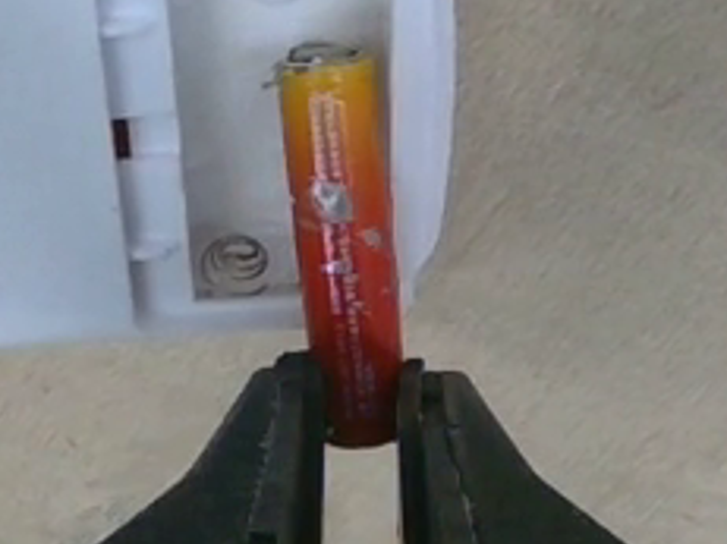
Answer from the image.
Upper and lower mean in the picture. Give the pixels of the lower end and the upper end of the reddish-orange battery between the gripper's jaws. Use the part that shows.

column 374, row 445 and column 317, row 43

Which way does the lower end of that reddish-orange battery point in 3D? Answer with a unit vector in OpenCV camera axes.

(0.14, 0.95, 0.28)

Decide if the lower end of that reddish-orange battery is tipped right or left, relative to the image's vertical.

right

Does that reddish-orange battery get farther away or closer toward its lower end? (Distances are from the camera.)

farther away

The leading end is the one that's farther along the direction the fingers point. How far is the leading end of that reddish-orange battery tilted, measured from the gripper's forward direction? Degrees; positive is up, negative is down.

55

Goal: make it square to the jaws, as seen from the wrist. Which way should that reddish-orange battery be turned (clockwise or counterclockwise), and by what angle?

turn it 9° clockwise

